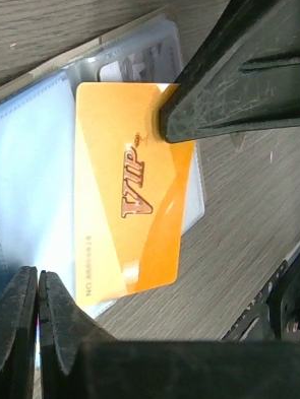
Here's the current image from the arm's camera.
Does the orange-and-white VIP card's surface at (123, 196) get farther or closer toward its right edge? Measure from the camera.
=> Farther
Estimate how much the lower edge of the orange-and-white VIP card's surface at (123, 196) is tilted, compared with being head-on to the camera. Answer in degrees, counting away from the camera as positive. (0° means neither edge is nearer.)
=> 9
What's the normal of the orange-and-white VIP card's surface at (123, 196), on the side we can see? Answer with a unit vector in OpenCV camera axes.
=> (0.71, 0.13, -0.70)
